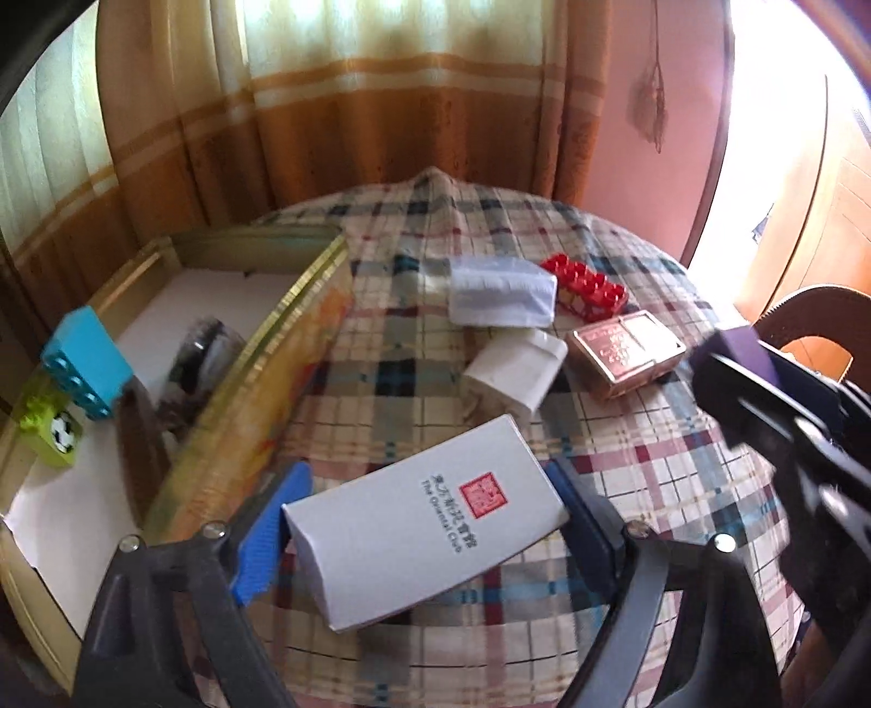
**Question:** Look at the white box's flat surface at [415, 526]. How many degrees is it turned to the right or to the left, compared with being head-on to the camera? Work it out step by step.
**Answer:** Normal (right, down, forward): [0.07, -0.59, -0.81]
Result: right by 1 degree

